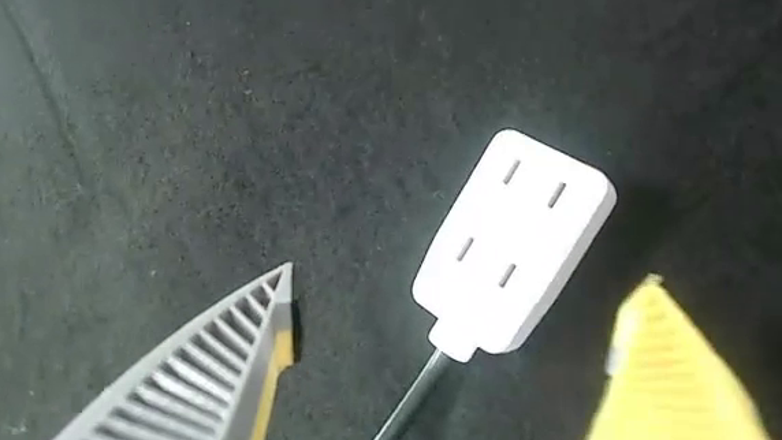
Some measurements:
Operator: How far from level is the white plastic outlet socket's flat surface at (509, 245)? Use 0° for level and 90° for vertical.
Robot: 3 deg
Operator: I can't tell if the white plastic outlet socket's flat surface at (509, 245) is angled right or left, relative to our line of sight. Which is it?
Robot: left
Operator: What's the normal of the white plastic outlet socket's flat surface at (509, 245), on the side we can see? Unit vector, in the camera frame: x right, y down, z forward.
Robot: (-0.43, -0.14, -0.89)
